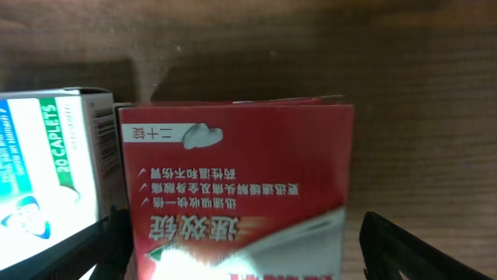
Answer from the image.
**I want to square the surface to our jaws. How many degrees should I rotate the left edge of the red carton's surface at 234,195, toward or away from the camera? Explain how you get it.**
Normal (right, down, forward): (-0.03, 0.18, -0.98)
Line between the fingertips: (1.00, 0.01, 0.00)
Result: Turn it toward the camera by 2 degrees.

